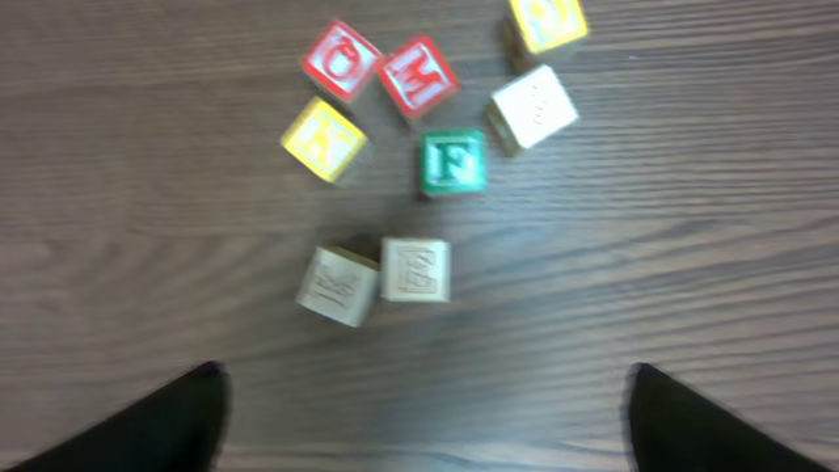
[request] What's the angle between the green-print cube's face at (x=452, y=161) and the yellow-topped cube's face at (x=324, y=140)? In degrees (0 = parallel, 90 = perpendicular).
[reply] 6°.
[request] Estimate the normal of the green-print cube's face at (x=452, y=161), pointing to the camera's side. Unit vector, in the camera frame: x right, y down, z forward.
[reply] (-0.06, 0.03, -1.00)
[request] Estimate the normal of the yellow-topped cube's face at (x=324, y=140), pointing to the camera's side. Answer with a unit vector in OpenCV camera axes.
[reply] (0.03, -0.01, -1.00)
